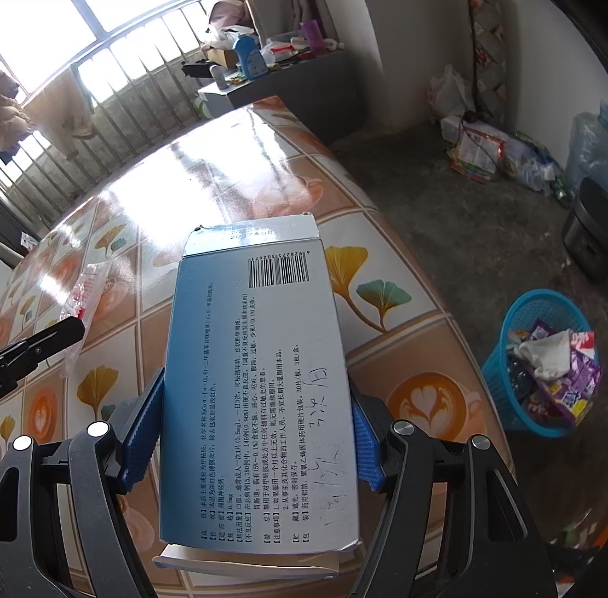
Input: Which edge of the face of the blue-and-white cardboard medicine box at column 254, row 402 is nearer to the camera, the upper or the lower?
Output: lower
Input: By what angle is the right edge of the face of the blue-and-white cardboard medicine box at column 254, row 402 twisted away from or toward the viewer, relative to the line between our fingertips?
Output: 13 degrees toward
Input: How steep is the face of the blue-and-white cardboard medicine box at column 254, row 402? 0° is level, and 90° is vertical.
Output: 9 degrees
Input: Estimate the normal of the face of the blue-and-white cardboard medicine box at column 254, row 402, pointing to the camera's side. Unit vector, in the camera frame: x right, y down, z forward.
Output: [-0.07, -0.52, -0.85]
